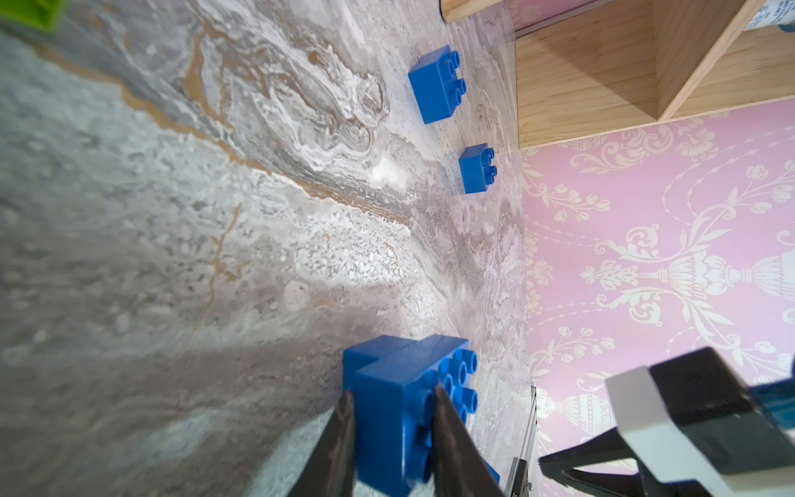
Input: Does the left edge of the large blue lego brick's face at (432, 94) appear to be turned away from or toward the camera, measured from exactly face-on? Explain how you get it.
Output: Normal (right, down, forward): (-0.35, 0.69, -0.63)
Result: away from the camera
